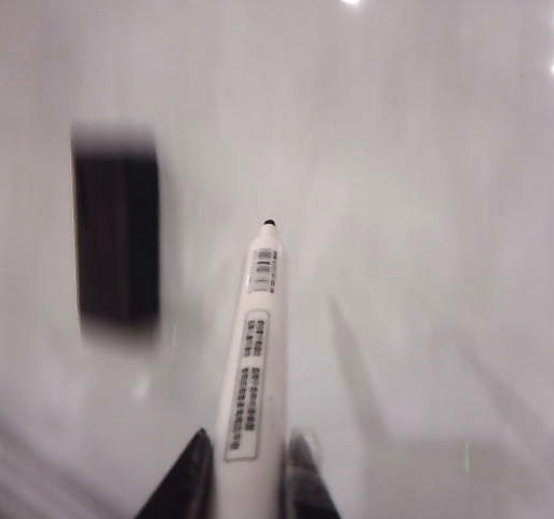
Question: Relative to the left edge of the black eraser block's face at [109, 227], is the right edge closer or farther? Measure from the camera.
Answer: Closer

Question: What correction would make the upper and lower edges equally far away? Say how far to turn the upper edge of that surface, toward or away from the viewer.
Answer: Turn it away from the viewer by 7 deg

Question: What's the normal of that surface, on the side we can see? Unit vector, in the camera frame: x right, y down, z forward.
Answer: [-0.47, 0.14, -0.87]

